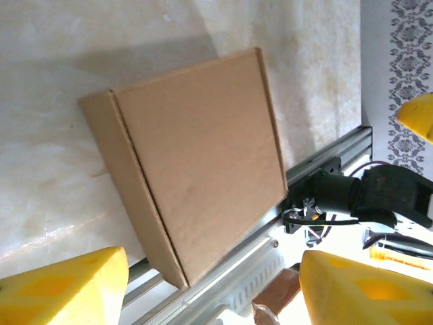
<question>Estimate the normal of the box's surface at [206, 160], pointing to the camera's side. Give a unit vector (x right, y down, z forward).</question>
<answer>(0.70, 0.08, -0.71)</answer>
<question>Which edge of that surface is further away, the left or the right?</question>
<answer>right</answer>
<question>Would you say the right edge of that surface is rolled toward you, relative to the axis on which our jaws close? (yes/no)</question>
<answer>no</answer>
